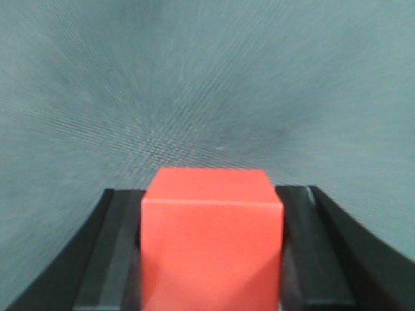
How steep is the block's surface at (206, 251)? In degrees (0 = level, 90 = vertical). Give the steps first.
Normal (right, down, forward): x=-0.01, y=0.25, z=-0.97
Up: x=0.09, y=-0.03, z=-1.00
Result: 17 degrees
